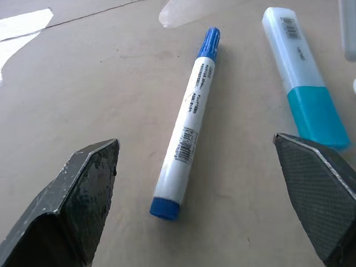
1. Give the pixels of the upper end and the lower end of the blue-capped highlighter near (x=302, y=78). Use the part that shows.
(x=274, y=4) and (x=329, y=151)
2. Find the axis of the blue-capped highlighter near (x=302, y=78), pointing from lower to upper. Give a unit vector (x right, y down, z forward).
x=-0.01, y=-0.88, z=0.48
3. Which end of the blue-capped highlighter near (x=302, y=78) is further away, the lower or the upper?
Upper
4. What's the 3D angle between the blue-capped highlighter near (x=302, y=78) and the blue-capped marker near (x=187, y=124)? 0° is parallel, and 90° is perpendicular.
15°
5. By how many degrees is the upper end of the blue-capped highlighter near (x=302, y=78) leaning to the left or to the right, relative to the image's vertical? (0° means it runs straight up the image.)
Left by 21°
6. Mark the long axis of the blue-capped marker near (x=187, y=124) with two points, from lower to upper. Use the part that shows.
(x=160, y=217) and (x=215, y=27)
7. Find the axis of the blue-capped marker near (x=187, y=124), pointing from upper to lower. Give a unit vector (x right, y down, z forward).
x=-0.26, y=0.84, z=-0.48
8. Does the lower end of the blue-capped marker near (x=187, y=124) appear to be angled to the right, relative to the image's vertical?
No
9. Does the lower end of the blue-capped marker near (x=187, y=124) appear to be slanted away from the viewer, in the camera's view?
No
